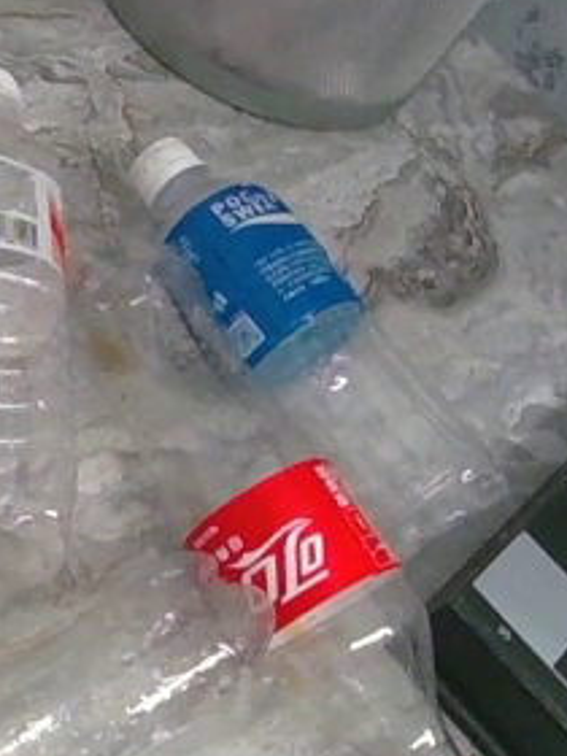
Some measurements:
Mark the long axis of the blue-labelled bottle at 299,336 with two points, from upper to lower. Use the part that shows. 143,152 and 460,527
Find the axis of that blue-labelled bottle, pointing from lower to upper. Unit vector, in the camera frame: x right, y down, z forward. [-0.61, -0.75, 0.26]
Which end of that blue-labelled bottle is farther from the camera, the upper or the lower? Upper.
